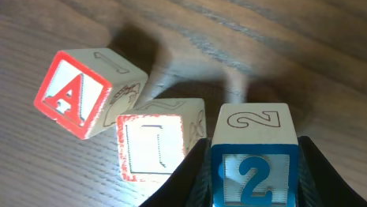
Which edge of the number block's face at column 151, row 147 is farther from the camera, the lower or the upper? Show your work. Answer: Normal (right, down, forward): [-0.37, 0.23, -0.90]
Result: the lower edge
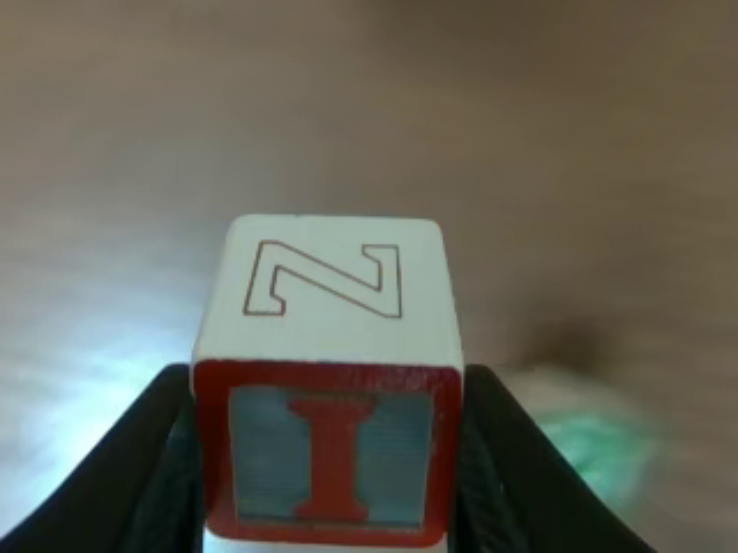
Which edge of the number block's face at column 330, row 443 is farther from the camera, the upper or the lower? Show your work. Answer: Normal (right, down, forward): [0.01, 0.48, -0.87]
Result: the lower edge
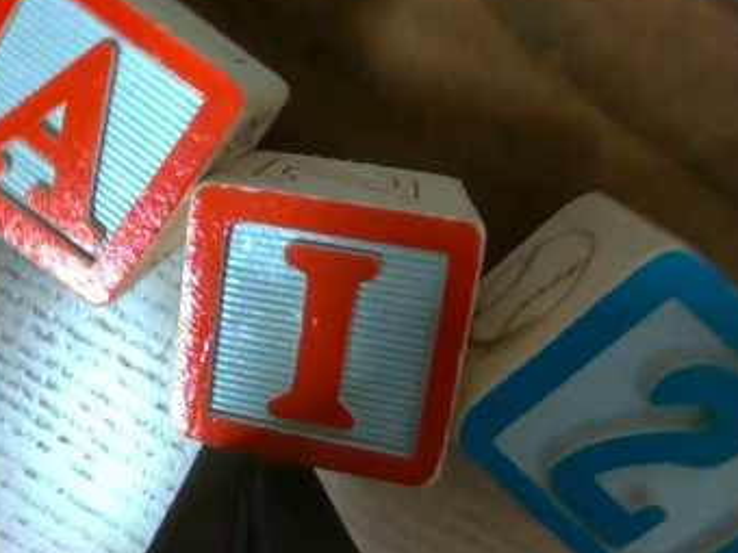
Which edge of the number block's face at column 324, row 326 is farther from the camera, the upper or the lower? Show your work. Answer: Normal (right, down, forward): [-0.04, 0.27, -0.96]
Result: the lower edge
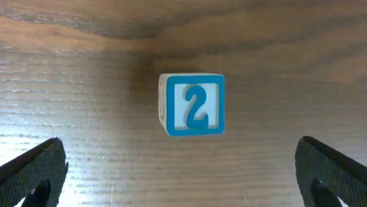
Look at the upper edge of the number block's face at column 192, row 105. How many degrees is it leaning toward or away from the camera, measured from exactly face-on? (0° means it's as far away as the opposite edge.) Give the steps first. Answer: Normal (right, down, forward): [0.20, 0.14, -0.97]
Result: 9 deg toward the camera
